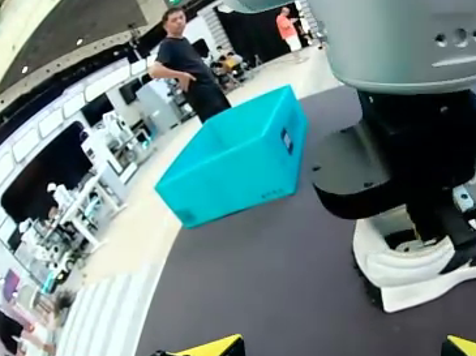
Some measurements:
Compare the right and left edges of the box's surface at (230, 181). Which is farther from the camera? the left edge
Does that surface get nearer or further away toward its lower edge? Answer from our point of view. further away
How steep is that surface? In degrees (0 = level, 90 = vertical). 89 deg
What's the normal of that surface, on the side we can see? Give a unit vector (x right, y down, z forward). [-0.22, 0.58, -0.79]
